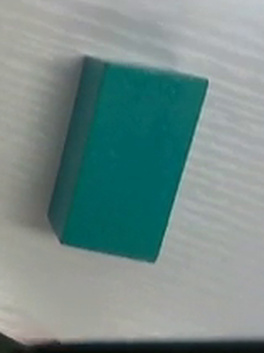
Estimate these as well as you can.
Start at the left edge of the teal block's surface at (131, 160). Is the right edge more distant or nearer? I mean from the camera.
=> more distant
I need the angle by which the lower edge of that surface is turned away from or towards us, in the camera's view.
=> away from us by 13°
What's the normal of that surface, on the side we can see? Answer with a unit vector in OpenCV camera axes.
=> [0.21, 0.25, -0.95]
